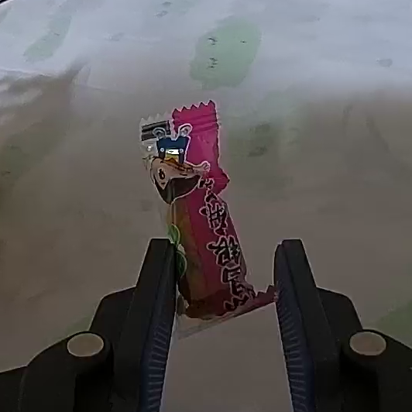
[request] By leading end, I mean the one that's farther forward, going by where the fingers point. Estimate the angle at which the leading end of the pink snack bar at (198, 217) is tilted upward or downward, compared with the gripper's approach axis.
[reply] upward by 47 deg
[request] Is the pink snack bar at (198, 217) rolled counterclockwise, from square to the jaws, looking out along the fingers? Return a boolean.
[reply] true
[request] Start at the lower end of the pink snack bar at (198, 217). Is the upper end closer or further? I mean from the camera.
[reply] further
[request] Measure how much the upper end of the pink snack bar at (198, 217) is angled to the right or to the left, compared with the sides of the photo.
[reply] to the left by 11 deg
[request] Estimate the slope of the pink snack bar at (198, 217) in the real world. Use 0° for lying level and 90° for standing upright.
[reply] 20 deg
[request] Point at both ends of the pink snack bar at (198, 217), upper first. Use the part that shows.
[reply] (177, 106) and (220, 326)
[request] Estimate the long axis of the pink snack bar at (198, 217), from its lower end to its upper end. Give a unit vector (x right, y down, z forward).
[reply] [-0.19, -0.93, 0.32]
